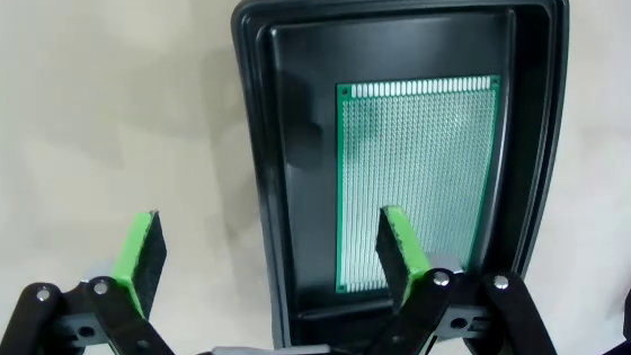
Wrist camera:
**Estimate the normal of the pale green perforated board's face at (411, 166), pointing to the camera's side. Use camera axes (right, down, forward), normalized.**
x=0.10, y=0.48, z=-0.87

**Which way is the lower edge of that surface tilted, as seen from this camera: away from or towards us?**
Away

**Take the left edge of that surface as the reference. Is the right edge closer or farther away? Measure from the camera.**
Farther away

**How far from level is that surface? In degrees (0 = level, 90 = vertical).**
1 degree

